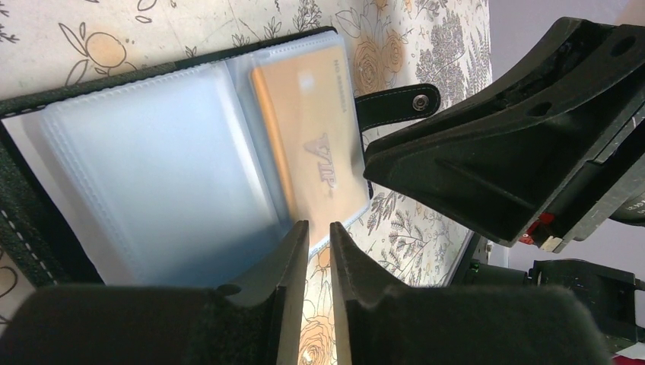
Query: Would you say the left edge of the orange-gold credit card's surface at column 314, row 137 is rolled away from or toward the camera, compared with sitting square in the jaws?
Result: Toward the camera.
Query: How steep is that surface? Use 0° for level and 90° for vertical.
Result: 6°.
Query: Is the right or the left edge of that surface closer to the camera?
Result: The left edge.
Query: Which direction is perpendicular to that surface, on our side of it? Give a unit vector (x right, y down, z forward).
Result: x=0.75, y=0.13, z=-0.65
